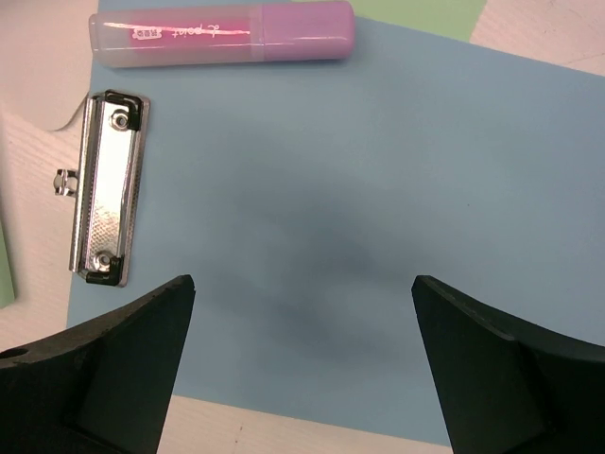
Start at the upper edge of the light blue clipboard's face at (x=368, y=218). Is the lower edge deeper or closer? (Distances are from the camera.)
Deeper.
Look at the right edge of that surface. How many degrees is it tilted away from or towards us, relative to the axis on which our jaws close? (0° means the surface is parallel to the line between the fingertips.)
0 deg.
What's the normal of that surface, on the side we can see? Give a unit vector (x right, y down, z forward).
(0.00, 0.17, -0.99)
